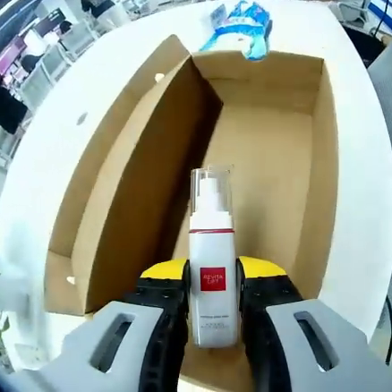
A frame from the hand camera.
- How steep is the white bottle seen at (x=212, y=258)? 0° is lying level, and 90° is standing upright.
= 1 degree
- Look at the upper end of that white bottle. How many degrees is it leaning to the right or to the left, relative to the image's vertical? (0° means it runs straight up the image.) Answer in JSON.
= {"direction": "left", "degrees": 3}
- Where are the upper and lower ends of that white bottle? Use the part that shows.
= (x=207, y=167) and (x=217, y=347)
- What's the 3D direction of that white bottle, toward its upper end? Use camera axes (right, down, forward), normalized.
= (-0.02, -0.96, 0.29)
